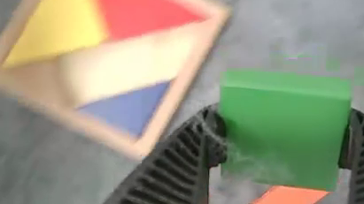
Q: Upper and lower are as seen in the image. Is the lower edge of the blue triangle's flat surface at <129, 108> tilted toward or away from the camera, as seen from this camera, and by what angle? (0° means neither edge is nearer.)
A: 1° away
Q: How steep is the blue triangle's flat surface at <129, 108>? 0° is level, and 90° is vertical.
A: 1°
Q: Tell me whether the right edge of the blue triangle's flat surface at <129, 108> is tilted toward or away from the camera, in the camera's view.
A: Toward
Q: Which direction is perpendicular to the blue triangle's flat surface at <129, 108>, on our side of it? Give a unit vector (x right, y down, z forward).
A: (-0.10, 0.01, -0.99)
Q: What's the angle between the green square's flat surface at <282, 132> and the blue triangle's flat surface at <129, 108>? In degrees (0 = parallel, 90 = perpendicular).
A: 26°
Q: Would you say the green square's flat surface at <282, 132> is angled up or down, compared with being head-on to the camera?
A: Down
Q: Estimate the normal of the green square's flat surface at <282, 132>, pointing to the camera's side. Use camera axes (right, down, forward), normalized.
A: (-0.29, 0.40, -0.87)
